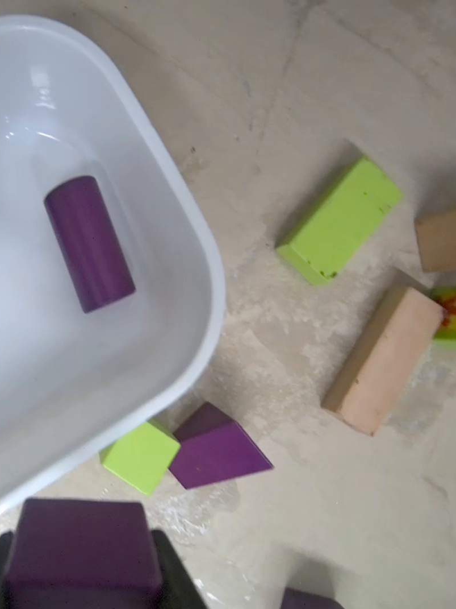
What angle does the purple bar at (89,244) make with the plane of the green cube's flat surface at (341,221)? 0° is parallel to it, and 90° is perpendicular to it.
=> 1°
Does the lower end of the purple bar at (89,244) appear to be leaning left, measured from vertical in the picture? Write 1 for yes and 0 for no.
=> 0
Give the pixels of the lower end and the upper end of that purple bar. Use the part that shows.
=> (110,303) and (67,180)
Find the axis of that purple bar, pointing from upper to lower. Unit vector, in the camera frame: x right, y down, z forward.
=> x=0.33, y=0.94, z=0.08
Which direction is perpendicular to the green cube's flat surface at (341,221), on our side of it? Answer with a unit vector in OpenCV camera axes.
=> x=0.36, y=-0.03, z=-0.93
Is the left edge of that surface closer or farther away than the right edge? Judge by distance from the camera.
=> closer
